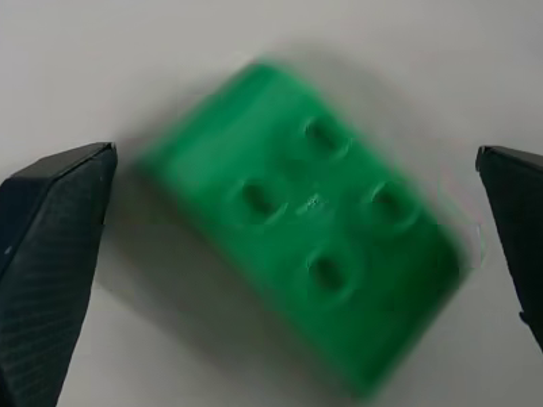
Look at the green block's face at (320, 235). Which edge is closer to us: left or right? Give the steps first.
Normal (right, down, forward): [0.13, -0.23, -0.96]
Result: Left
